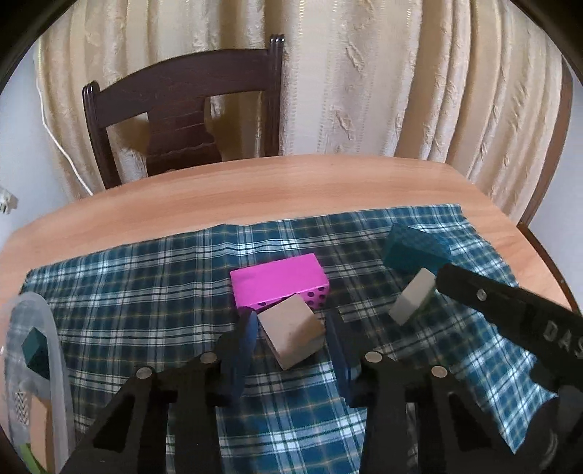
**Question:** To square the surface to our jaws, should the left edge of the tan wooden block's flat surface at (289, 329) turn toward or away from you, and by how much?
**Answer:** 0°

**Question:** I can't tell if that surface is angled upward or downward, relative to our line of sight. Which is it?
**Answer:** upward

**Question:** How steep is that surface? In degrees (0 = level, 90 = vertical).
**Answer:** 3°

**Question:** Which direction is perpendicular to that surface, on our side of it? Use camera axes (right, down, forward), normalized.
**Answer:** (0.01, -0.71, -0.70)

